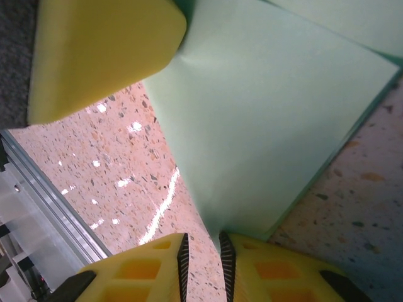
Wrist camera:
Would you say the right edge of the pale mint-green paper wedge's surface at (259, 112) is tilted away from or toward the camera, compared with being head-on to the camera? toward
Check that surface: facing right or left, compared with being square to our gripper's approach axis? left
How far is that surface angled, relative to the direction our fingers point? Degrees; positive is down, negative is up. 3
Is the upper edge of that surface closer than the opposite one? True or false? true
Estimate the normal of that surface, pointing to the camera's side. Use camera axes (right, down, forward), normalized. [-0.60, 0.39, -0.70]
